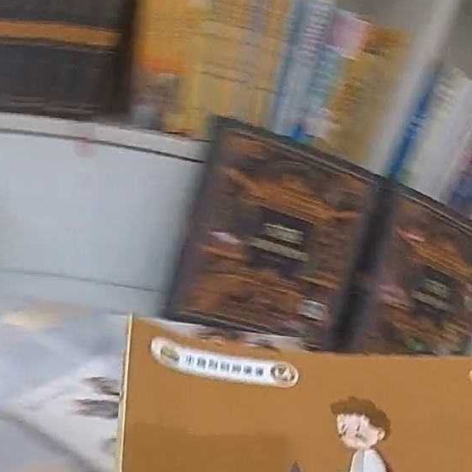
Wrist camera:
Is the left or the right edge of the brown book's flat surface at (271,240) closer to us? left
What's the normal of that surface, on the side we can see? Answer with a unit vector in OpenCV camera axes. x=0.26, y=0.08, z=-0.96
